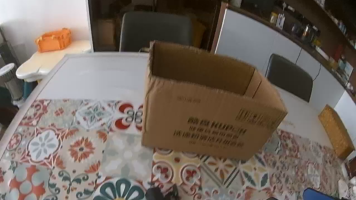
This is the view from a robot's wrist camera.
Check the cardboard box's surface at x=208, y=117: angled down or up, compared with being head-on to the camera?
down

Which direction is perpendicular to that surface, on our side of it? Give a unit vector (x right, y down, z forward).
x=0.03, y=0.63, z=-0.78

